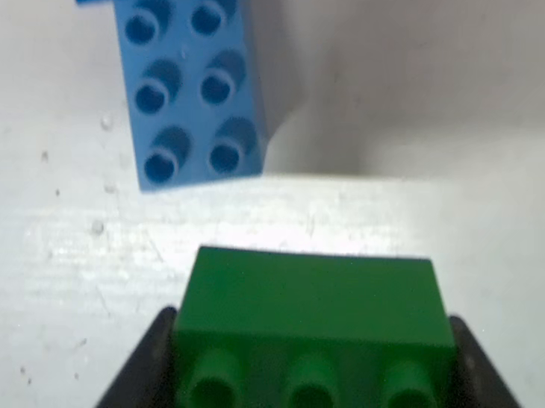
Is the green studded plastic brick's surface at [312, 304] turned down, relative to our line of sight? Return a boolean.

False

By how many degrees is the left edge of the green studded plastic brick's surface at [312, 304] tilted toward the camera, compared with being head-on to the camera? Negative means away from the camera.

5

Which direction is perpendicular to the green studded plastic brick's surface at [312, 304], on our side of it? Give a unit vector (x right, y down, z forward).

[0.03, -0.84, -0.54]

